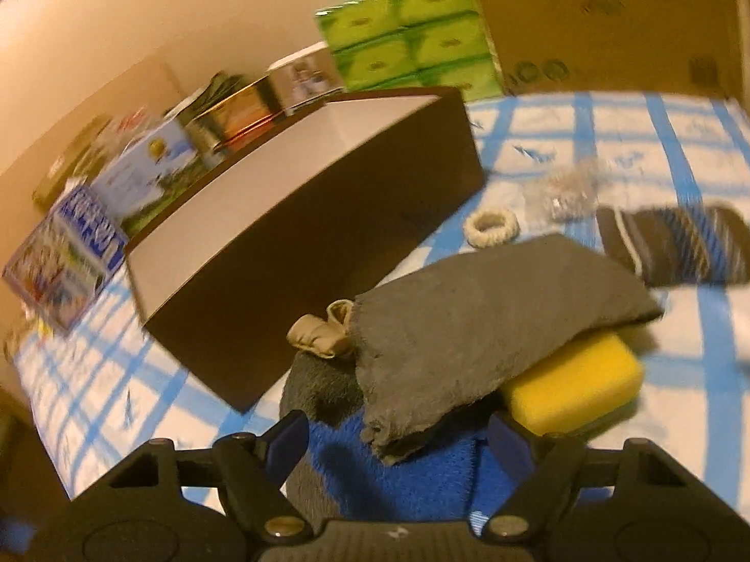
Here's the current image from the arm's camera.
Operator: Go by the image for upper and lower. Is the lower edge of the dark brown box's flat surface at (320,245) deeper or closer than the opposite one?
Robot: deeper
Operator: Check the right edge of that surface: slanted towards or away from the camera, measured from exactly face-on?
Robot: away
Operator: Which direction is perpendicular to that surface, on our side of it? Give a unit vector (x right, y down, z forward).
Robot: [0.63, 0.31, -0.72]
